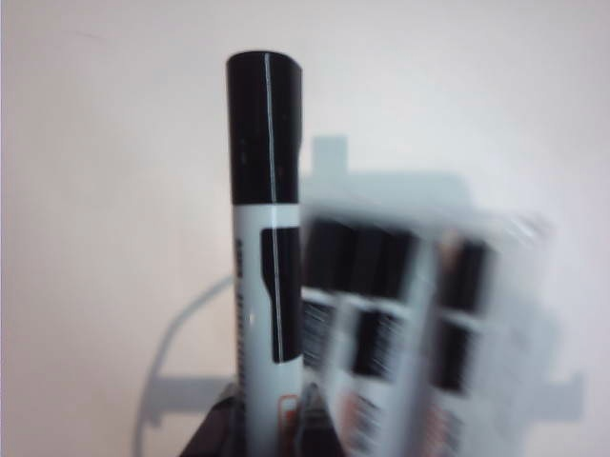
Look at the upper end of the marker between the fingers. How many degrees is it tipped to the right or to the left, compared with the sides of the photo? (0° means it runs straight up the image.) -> left by 2 degrees
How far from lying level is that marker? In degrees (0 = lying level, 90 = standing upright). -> 5 degrees
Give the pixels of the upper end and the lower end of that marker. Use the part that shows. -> (261, 51) and (273, 455)
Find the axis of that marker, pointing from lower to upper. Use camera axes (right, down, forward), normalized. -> [-0.03, -1.00, 0.02]
